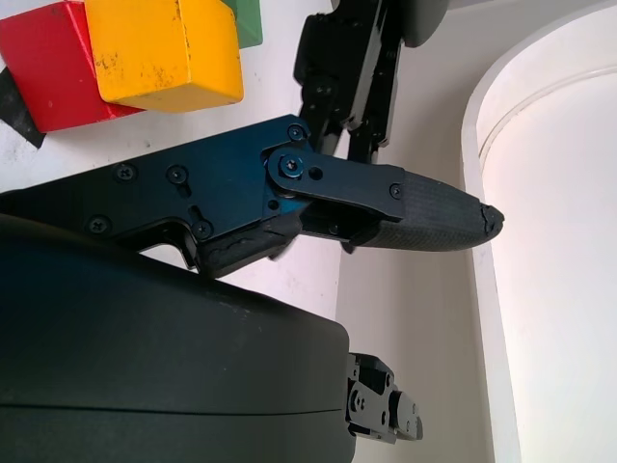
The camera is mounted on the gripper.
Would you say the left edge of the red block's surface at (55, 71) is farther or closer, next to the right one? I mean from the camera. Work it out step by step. Normal (right, down, forward): x=-0.27, y=0.42, z=-0.87
Result: farther
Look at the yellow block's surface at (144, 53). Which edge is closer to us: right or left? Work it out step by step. Normal (right, down, forward): x=-0.32, y=0.22, z=-0.92
Result: the right edge
